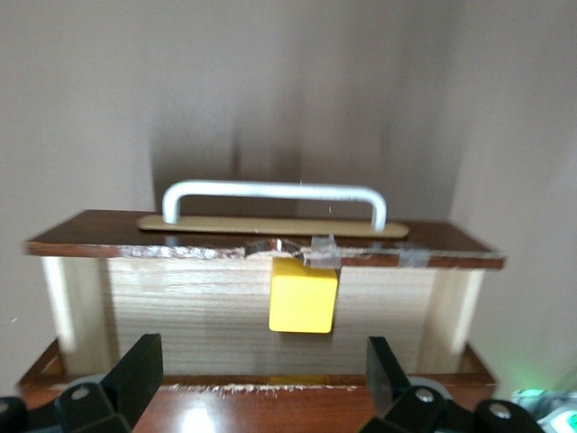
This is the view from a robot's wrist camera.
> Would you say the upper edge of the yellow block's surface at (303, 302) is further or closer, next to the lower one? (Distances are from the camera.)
Closer
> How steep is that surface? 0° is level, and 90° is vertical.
3°
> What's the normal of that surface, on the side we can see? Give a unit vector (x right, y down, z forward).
[0.06, 0.38, -0.92]
